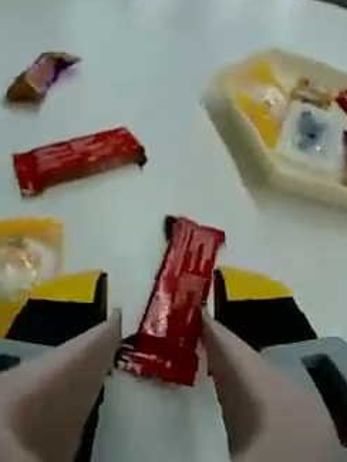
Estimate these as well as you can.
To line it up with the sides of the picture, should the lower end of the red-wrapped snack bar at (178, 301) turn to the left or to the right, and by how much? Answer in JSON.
{"turn": "right", "degrees": 14}
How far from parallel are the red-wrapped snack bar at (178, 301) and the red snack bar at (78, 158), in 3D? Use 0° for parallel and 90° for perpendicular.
49 degrees
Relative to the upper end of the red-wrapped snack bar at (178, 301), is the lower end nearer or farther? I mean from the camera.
Nearer
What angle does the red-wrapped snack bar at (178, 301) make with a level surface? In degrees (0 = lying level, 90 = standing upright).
0 degrees
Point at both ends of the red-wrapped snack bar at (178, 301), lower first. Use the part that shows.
(157, 379) and (197, 220)
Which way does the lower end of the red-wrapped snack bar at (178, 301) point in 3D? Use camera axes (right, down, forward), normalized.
[-0.22, 0.83, -0.52]
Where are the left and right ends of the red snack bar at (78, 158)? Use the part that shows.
(16, 175) and (141, 141)
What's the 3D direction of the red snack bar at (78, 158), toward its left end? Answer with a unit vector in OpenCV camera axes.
[-0.87, 0.36, -0.32]
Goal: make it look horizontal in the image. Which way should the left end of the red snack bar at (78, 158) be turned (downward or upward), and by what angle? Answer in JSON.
{"turn": "up", "degrees": 15}
